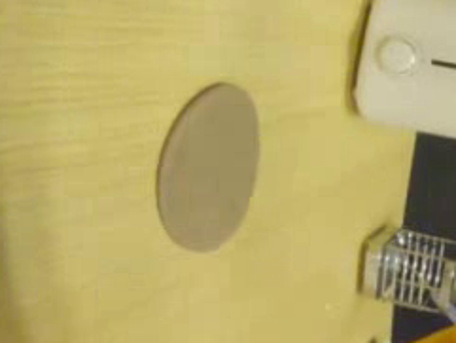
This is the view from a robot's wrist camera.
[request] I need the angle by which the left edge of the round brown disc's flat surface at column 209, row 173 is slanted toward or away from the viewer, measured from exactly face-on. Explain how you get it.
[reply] Normal (right, down, forward): (0.81, 0.27, -0.52)
Result: toward by 56°
